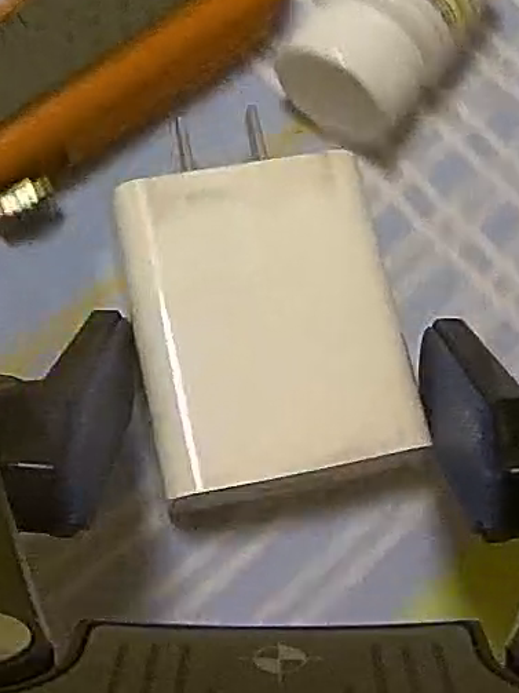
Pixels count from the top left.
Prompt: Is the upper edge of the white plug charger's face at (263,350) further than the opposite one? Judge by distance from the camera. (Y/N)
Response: Y

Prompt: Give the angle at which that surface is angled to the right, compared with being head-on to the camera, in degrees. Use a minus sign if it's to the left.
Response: 3

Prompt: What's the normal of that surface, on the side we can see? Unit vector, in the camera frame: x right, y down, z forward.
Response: [0.04, -0.26, -0.96]

